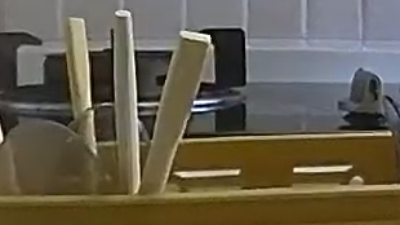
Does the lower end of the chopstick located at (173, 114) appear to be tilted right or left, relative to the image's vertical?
Left

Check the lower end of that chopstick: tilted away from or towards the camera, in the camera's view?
Away

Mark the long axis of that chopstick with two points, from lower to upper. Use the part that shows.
(146, 195) and (200, 34)

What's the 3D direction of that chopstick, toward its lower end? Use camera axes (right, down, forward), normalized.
(-0.28, 0.78, 0.56)

